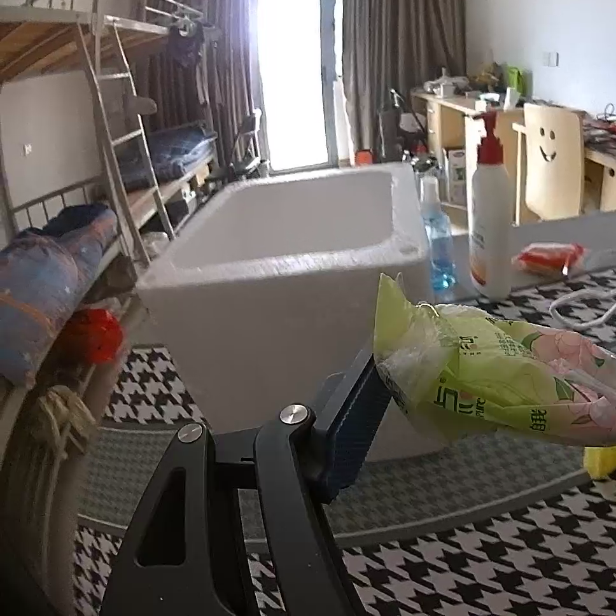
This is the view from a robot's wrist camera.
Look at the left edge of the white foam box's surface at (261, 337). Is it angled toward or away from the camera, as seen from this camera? away
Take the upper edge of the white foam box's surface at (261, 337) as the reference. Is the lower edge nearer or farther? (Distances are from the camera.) farther
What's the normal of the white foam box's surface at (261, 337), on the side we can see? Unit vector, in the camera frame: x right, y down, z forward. [-0.15, 0.58, -0.80]
